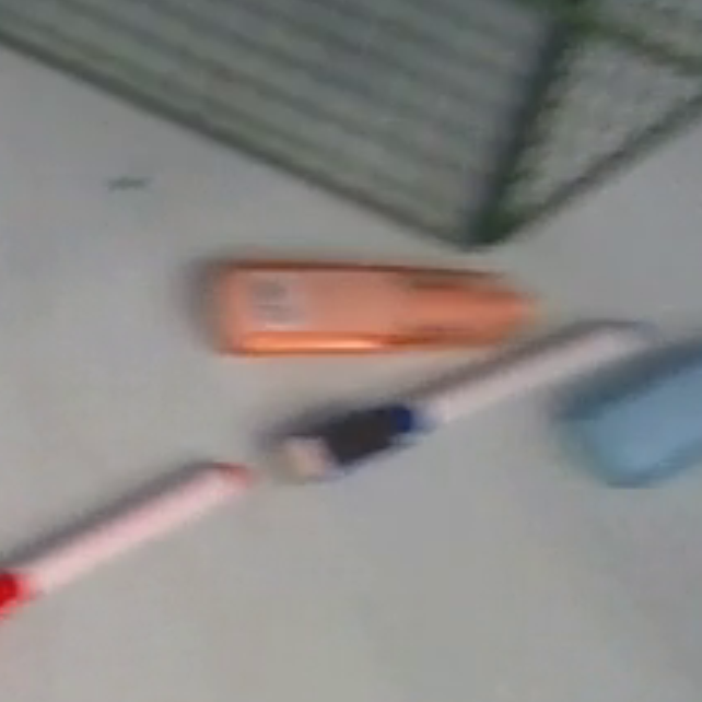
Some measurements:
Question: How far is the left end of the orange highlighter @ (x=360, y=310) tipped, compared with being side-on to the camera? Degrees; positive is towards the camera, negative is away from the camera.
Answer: 35

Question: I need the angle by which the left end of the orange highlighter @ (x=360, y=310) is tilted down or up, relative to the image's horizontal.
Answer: 0°

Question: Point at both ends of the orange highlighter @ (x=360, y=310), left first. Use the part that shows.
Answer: (x=205, y=309) and (x=533, y=311)

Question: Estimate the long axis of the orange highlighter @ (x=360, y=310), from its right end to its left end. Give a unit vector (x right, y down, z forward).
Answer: [-0.83, -0.03, -0.56]

